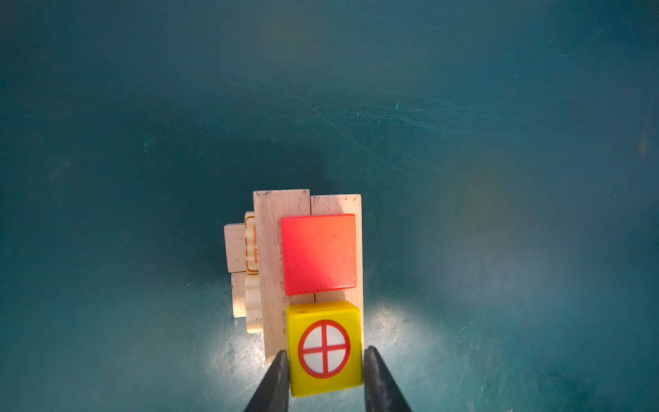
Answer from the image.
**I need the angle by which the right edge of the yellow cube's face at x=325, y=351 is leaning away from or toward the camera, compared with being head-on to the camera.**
away from the camera by 10°

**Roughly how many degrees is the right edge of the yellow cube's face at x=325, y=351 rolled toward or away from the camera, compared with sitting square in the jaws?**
away from the camera by 8°

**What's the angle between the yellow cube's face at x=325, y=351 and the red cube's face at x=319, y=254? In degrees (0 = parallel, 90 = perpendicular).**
3°

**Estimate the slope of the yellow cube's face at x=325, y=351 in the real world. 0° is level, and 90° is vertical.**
8°

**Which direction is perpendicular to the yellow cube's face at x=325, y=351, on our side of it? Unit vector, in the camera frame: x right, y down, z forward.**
[0.17, -0.08, -0.98]

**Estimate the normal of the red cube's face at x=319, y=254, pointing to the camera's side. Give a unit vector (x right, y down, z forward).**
[0.15, -0.02, -0.99]

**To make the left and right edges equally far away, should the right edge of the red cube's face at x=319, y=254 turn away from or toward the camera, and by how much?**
turn it toward the camera by 6°

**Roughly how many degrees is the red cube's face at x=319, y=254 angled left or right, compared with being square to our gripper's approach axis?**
right by 8°

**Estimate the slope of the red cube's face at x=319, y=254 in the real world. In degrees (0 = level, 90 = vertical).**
7°

